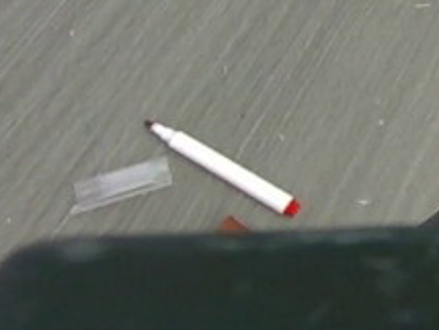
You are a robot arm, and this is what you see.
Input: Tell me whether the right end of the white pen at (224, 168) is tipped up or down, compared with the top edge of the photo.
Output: Down
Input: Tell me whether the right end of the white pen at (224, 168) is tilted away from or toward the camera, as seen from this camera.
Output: Toward
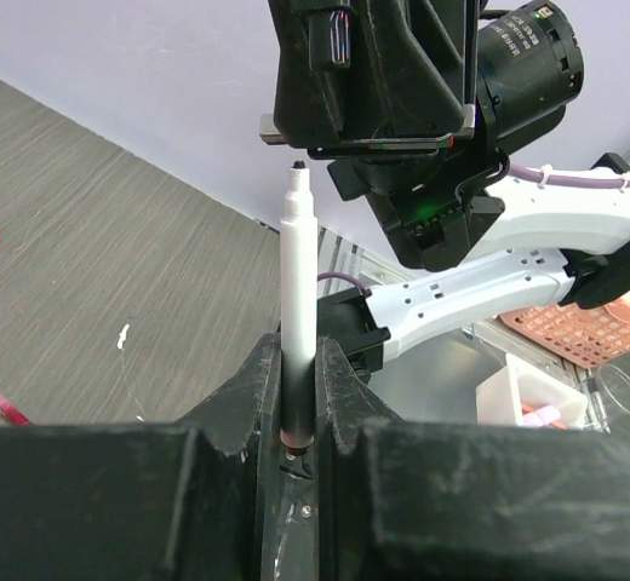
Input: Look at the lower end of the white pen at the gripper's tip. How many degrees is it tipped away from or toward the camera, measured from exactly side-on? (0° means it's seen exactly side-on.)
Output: 20° away
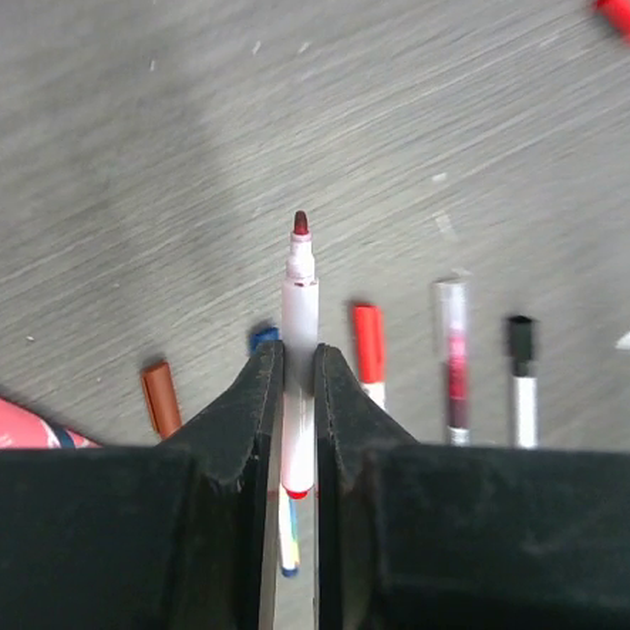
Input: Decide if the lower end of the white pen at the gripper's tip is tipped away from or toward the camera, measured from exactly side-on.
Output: Away
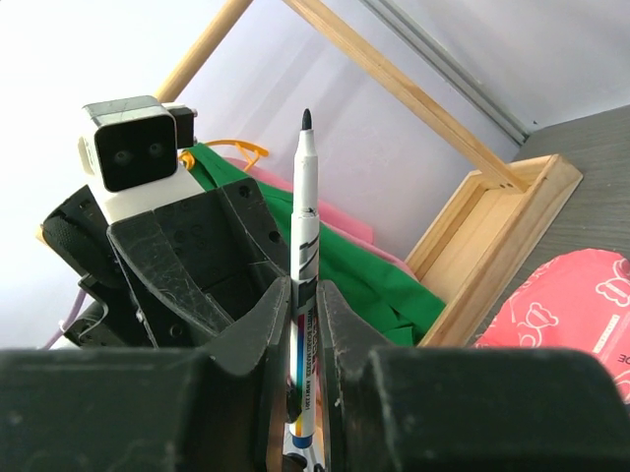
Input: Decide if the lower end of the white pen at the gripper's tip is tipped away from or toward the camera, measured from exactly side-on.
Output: Away
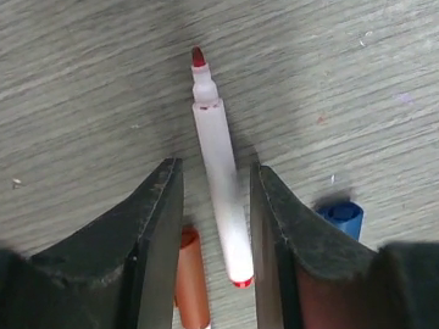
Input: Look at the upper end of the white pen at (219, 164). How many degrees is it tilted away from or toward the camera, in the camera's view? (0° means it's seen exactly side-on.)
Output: 33° toward
